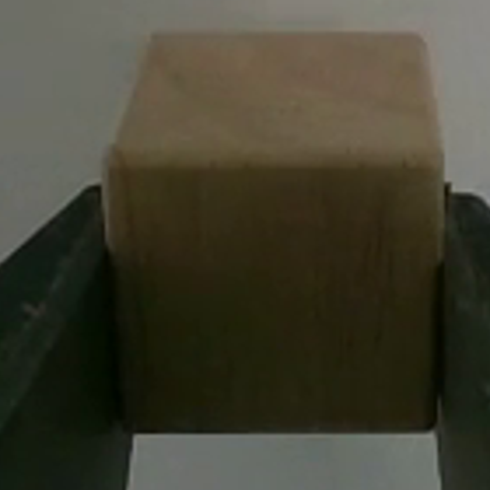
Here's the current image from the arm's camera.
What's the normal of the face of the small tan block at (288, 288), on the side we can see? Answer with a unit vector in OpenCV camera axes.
(-0.06, 0.53, -0.85)
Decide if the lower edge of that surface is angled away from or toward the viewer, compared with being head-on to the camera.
away
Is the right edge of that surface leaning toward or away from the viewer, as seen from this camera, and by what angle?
toward by 2°
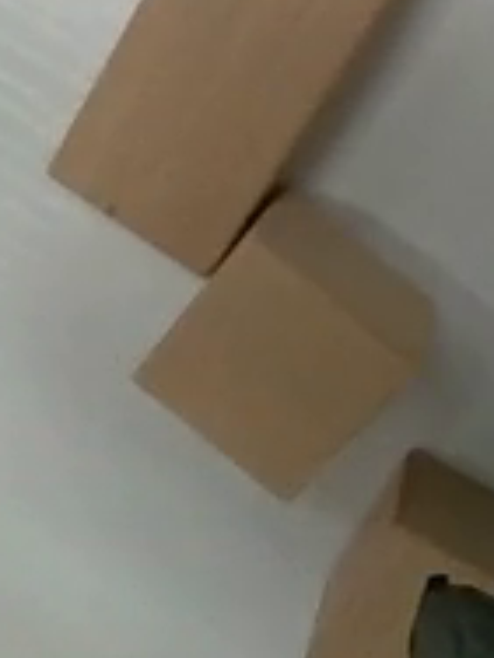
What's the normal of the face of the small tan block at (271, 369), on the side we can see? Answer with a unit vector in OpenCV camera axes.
(-0.21, 0.30, -0.93)
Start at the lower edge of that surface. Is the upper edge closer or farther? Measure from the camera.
closer
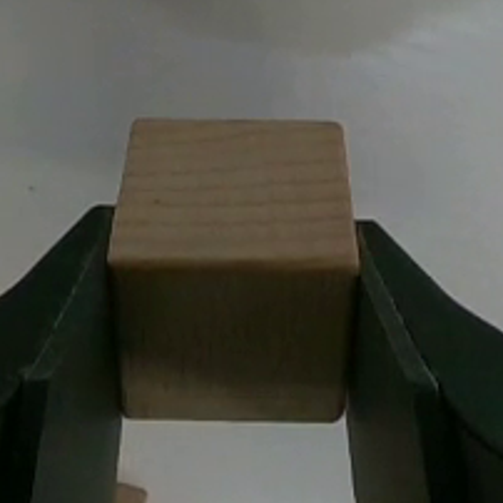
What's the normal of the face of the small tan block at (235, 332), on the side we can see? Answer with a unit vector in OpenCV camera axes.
(-0.03, 0.67, -0.74)
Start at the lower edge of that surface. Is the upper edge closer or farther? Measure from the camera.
closer
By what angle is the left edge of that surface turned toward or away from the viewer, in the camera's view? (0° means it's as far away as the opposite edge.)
away by 3°
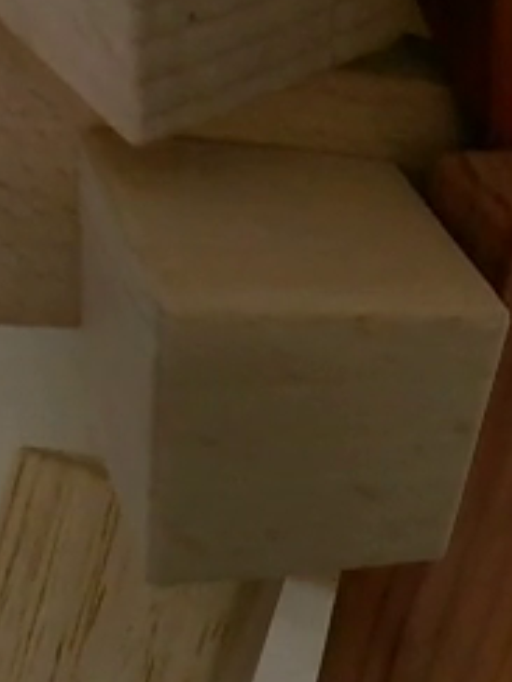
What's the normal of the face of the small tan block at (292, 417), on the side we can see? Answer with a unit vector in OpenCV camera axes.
(0.24, 0.49, -0.84)
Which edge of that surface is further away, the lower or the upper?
lower
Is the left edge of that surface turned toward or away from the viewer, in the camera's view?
toward
